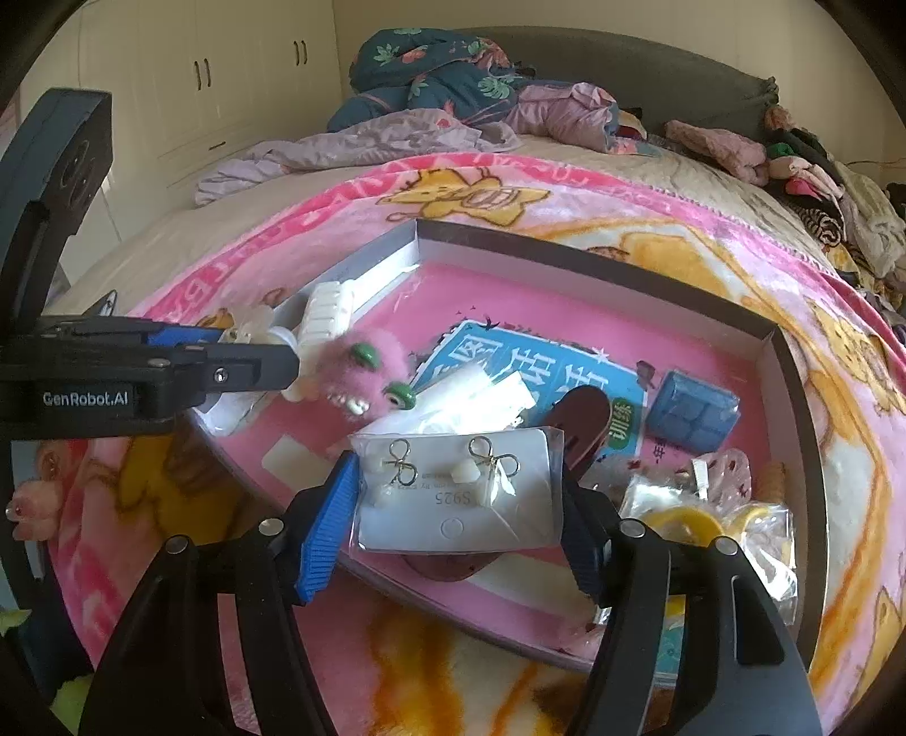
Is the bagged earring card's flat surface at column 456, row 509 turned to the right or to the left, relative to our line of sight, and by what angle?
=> 11 degrees to the left.
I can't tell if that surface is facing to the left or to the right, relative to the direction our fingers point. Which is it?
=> To the left.
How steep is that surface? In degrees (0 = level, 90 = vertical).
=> 20 degrees.
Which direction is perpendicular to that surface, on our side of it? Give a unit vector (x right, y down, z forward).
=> [-0.19, -0.44, -0.88]
